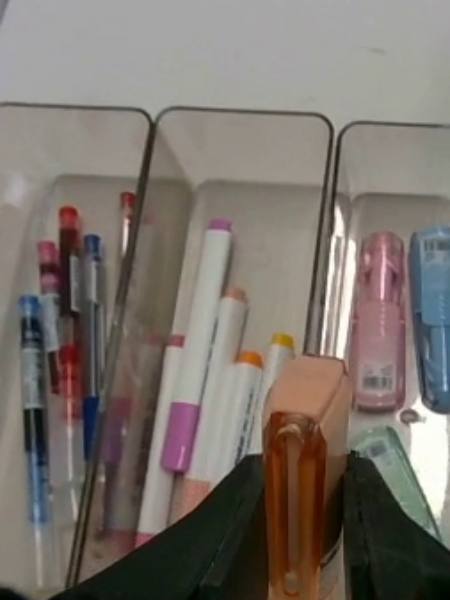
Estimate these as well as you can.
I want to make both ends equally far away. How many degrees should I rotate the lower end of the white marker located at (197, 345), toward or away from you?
turn it 15° away from me
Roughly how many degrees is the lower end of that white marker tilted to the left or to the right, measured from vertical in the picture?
11° to the left
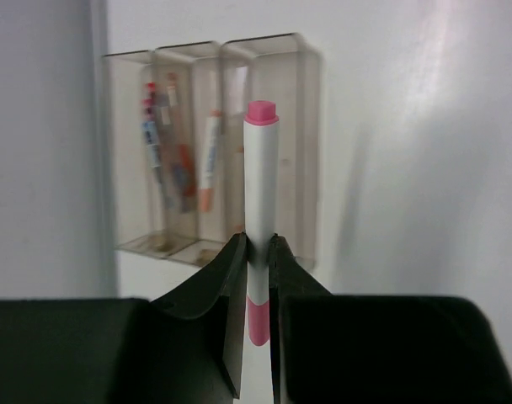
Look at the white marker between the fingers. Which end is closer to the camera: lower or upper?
the upper end
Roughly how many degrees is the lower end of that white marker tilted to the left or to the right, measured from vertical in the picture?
1° to the left
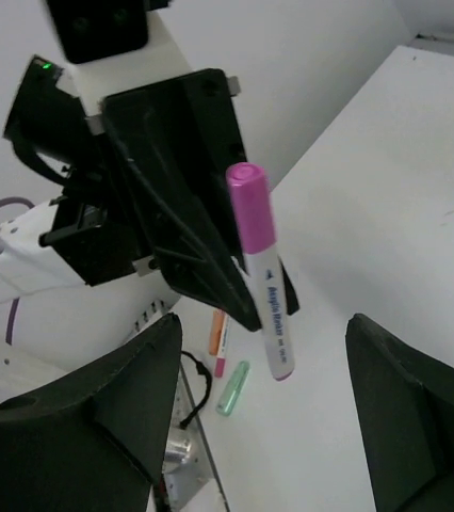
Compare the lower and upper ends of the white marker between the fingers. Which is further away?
the lower end
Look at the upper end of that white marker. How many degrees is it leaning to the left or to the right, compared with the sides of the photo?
10° to the left
